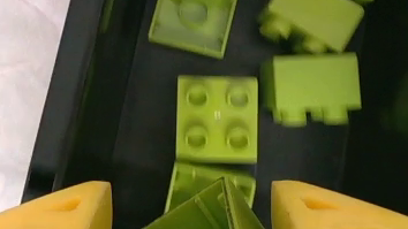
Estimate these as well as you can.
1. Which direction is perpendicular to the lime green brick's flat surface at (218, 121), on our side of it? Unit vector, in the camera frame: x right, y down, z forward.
(0.04, 0.02, -1.00)
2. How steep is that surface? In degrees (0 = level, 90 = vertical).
2 degrees.
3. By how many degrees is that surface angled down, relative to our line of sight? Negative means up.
2
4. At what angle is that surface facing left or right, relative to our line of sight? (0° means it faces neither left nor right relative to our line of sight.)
4 degrees right.
